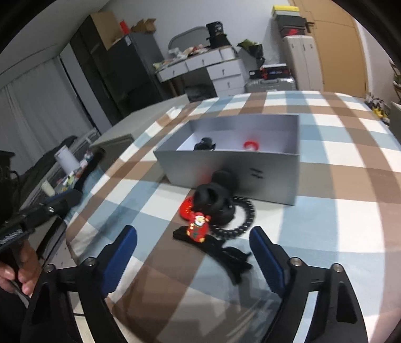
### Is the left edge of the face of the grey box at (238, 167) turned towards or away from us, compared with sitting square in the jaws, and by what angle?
30 degrees away from us

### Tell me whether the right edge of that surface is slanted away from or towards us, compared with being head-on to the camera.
towards us

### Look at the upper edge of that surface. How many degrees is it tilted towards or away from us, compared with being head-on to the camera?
40 degrees towards us

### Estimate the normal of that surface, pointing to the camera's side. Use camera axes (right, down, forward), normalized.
[-0.48, 0.63, -0.61]

